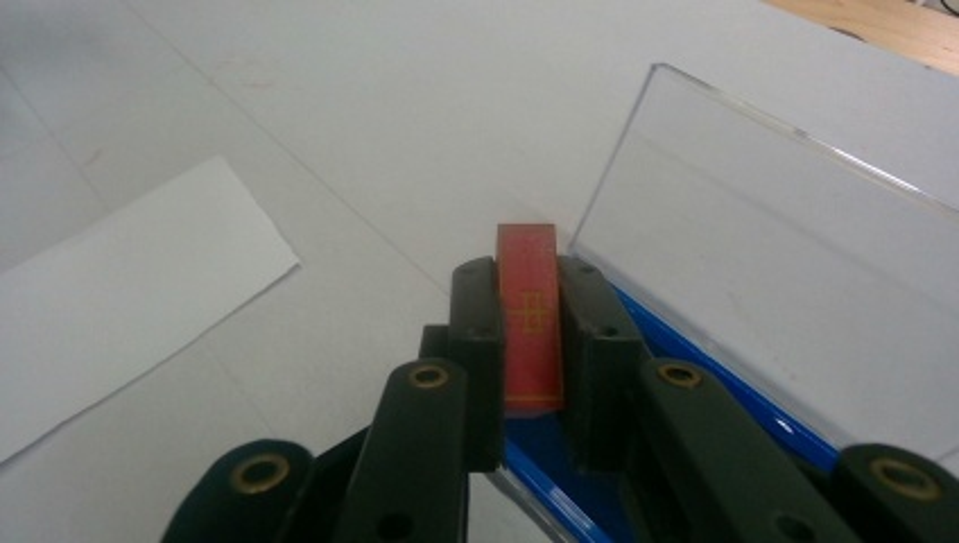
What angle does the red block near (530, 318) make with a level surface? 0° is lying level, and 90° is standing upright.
8 deg
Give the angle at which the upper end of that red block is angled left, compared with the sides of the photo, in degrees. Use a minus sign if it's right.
3
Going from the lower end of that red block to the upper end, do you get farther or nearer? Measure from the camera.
Farther
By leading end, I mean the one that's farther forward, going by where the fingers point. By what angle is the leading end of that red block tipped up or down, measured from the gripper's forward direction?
49 deg up
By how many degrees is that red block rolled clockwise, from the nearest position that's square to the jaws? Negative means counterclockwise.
-1
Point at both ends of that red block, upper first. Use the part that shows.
(525, 224) and (535, 417)
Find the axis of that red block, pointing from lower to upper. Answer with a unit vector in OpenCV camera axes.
x=-0.01, y=-0.92, z=0.40
